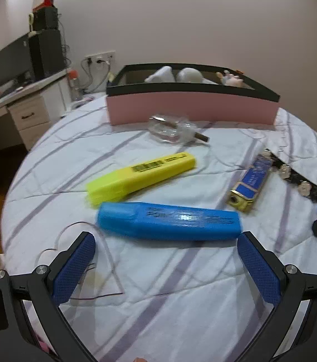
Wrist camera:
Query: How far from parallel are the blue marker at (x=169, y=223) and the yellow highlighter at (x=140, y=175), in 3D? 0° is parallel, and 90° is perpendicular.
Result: 34 deg.
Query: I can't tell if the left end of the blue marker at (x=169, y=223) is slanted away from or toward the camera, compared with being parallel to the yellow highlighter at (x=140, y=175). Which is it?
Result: Away.
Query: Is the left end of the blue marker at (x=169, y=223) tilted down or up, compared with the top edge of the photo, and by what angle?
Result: 4 deg up.
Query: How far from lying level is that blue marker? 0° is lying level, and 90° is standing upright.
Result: 1 deg.
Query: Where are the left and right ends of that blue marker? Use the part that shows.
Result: (x=97, y=216) and (x=241, y=225)
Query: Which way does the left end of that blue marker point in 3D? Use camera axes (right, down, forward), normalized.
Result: [-1.00, -0.07, 0.06]
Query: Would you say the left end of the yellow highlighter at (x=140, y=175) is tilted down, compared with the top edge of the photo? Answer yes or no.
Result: Yes.
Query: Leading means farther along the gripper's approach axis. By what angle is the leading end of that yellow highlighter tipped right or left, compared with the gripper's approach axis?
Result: 64 deg right.
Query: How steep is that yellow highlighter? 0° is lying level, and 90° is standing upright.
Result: 0 deg.
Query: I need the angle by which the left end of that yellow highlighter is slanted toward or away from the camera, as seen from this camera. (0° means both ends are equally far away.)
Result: 16 deg toward.
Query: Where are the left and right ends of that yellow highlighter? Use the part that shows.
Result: (x=87, y=196) and (x=194, y=156)
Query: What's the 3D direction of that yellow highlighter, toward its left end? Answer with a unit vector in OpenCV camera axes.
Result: [-0.88, 0.35, -0.33]
